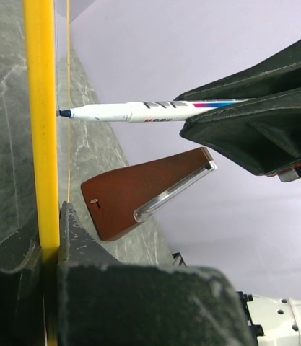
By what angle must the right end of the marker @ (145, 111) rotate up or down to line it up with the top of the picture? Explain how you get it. Ends: right (247, 105); left (58, 116)
Result: turn it 3 deg down
